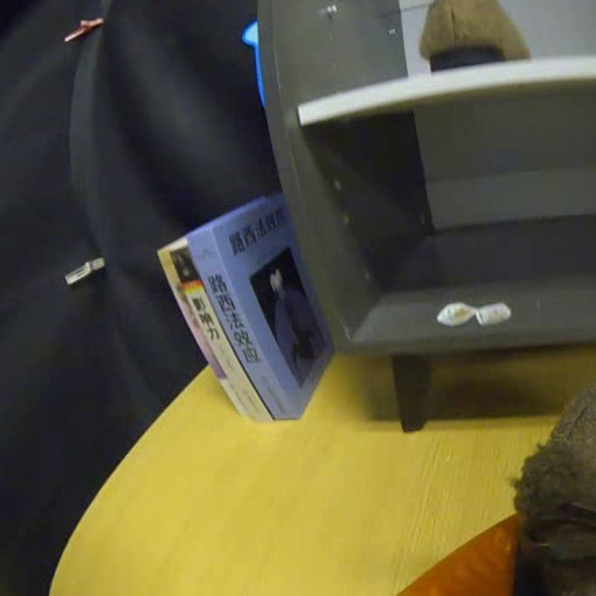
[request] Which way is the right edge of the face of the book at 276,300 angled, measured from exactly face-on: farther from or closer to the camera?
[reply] farther
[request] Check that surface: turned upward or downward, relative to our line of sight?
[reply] up
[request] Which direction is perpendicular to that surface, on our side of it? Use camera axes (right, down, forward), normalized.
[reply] x=0.83, y=-0.13, z=-0.55
